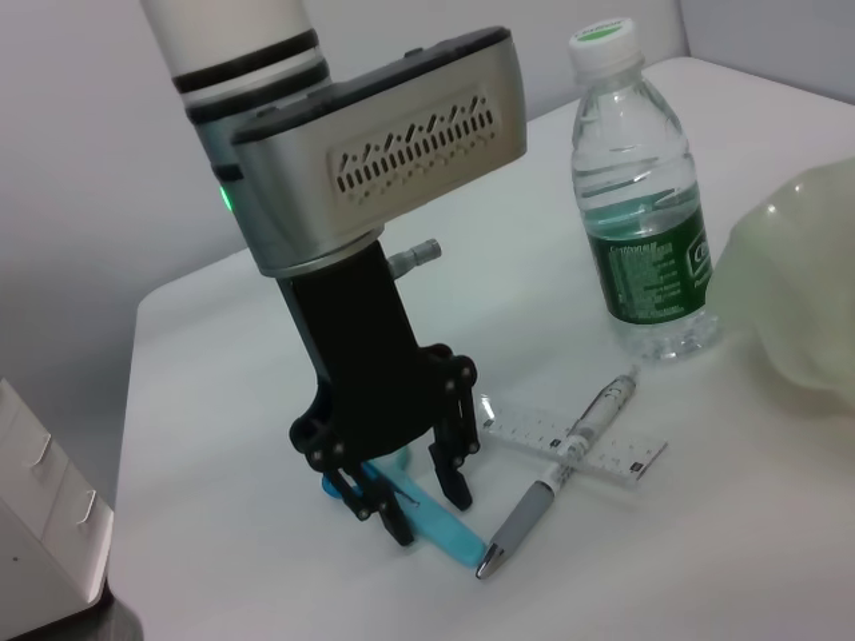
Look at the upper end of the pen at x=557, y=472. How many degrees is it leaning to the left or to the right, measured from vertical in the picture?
right by 36°

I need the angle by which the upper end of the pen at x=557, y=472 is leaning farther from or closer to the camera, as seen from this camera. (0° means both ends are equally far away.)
farther by 32°

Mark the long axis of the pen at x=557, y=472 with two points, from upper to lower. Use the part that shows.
x=634, y=367 and x=480, y=579

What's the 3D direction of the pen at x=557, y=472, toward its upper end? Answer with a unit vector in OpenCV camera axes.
x=0.59, y=-0.59, z=0.55

